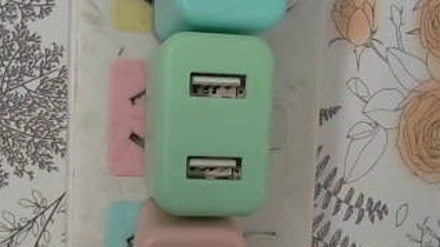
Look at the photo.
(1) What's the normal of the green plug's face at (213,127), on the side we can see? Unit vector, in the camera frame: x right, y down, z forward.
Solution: (0.16, 0.04, -0.99)
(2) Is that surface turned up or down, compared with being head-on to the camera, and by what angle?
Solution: down by 3°
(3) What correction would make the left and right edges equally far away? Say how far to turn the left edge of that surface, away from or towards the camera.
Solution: turn it away from the camera by 8°
